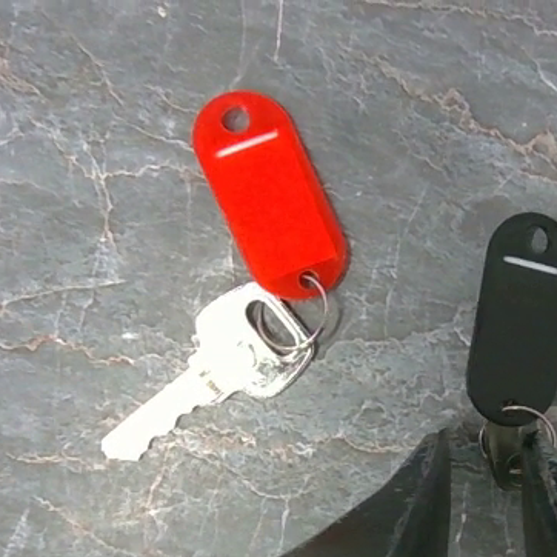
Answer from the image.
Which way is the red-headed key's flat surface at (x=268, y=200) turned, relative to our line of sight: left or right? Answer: left
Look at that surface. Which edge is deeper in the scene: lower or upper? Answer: the upper edge
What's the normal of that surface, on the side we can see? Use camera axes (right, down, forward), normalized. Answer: [-0.21, -0.11, -0.97]
